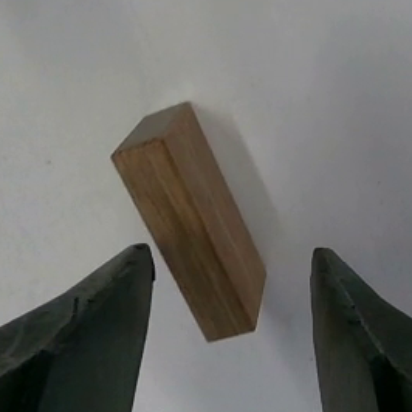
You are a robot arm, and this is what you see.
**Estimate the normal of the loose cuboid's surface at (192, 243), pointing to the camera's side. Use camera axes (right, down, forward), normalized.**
[-0.17, 0.47, -0.87]

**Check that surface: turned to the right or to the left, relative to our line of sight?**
left

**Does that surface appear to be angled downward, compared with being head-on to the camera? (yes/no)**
yes

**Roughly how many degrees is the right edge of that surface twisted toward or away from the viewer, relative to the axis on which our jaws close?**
toward by 5 degrees

